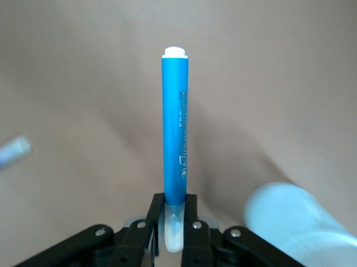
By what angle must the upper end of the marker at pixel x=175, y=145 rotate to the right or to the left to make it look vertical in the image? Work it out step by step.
Ends: upper x=175, y=47; lower x=175, y=251
Result: 0°.
